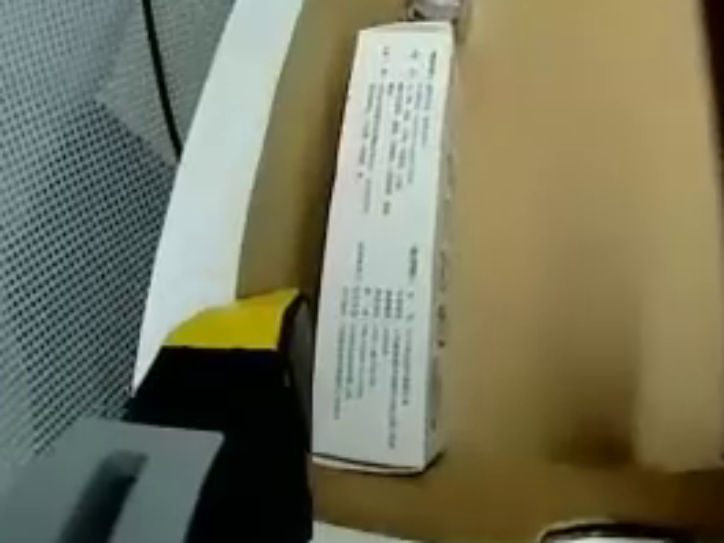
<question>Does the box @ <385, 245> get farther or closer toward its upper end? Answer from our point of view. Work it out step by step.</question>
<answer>Ends: upper <407, 19>; lower <377, 469>
Axis, lower to upper (right, down, forward): (0.09, -0.99, 0.14)
Result: Farther.</answer>
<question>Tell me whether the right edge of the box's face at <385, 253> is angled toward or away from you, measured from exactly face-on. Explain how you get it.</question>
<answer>Normal (right, down, forward): (-0.29, -0.16, -0.94)
Result: Toward.</answer>
